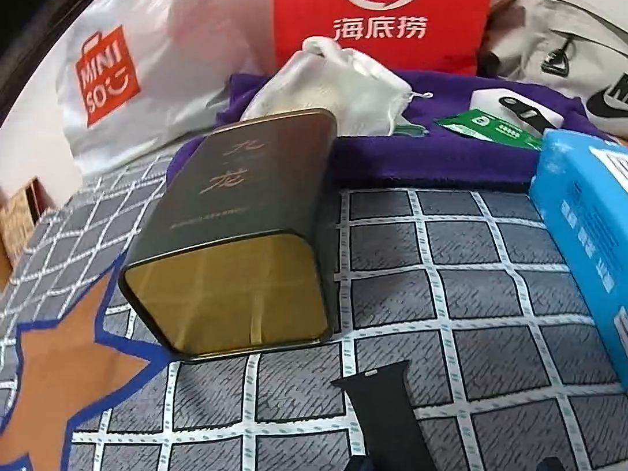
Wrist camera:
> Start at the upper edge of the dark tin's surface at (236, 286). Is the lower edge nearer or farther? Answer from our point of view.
farther
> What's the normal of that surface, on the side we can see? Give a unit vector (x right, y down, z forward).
x=-0.05, y=0.64, z=-0.77
